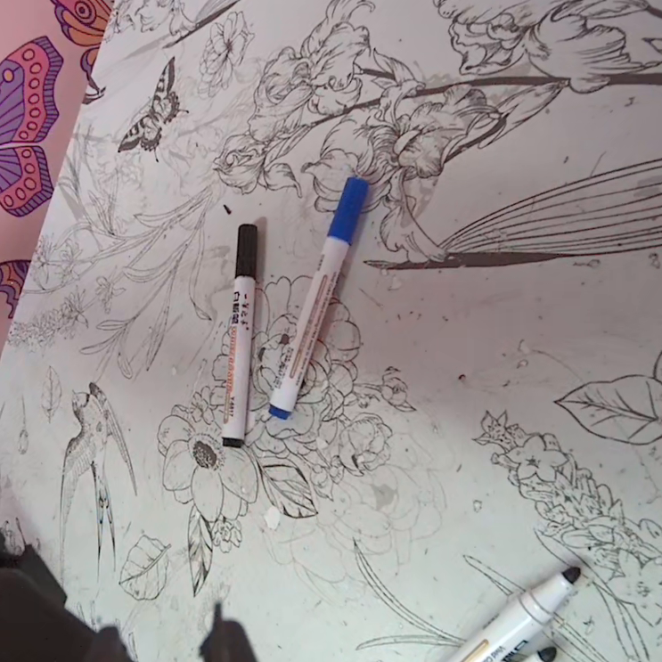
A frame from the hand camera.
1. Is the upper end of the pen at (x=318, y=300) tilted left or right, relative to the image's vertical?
Right
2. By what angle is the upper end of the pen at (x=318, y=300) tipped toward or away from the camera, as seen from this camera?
3 deg away
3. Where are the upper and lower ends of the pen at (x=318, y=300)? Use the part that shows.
(x=360, y=178) and (x=277, y=418)
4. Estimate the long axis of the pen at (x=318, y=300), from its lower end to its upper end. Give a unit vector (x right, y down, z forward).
[0.34, -0.94, 0.02]
